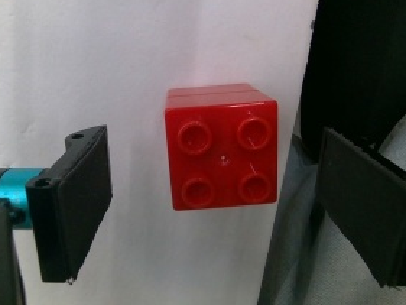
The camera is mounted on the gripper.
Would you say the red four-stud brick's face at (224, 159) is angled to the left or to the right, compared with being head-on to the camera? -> to the right
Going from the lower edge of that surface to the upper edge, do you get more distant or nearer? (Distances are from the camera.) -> nearer
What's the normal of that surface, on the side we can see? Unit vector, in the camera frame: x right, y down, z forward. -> (0.09, 0.25, -0.96)
